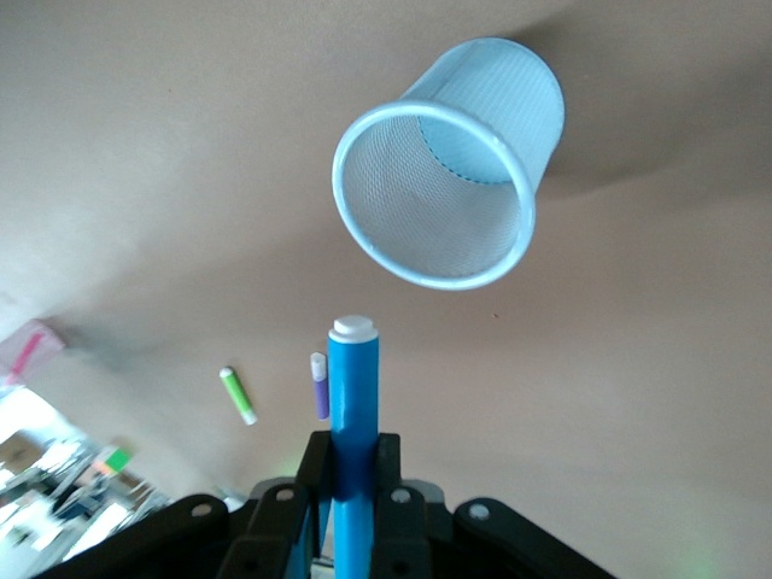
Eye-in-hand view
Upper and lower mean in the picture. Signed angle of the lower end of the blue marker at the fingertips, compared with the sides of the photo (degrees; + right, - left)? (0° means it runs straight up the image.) 0
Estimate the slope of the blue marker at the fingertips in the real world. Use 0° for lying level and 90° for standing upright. 32°.
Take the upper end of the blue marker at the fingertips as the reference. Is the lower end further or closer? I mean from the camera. Further.
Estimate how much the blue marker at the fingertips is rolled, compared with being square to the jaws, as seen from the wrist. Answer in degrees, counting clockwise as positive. 1
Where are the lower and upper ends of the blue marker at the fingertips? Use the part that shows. (353, 578) and (352, 316)
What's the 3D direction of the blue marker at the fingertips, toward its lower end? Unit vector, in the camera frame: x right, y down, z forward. [-0.01, 0.98, 0.18]
